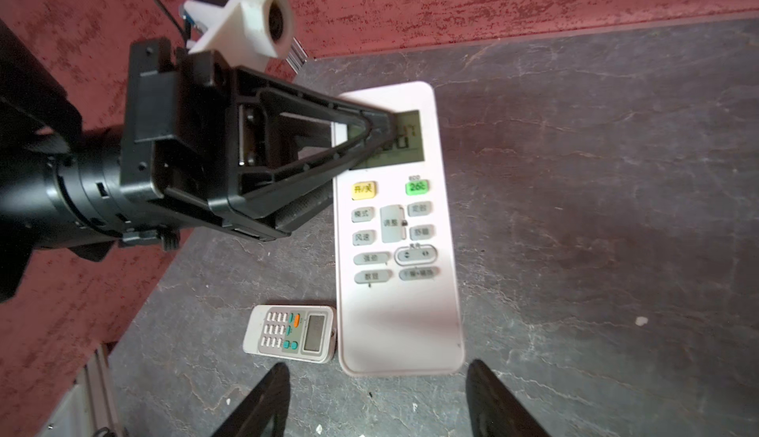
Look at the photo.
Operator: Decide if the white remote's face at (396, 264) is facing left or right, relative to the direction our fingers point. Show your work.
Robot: Normal (right, down, forward): x=-0.14, y=-0.24, z=-0.96
Fingers: x=-0.03, y=-0.43, z=0.90
Result: left
